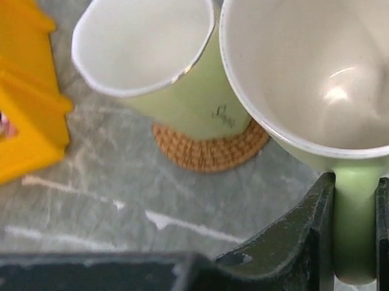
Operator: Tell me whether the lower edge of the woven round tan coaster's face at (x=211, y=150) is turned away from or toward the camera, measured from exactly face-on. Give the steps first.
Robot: Normal (right, down, forward): [-0.44, -0.27, -0.86]
Result: toward the camera
